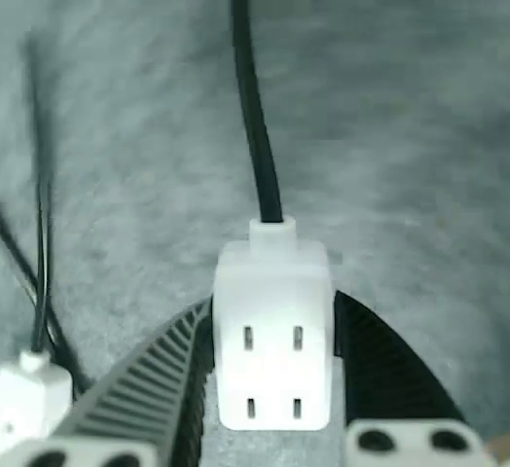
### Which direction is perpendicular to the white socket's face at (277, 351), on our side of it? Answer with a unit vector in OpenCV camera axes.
(-0.07, 0.22, -0.97)

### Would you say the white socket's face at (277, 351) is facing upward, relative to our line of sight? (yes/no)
No

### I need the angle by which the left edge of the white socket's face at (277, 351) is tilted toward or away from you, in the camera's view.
1 deg away

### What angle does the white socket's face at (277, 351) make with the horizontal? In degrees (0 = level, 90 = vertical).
13 deg

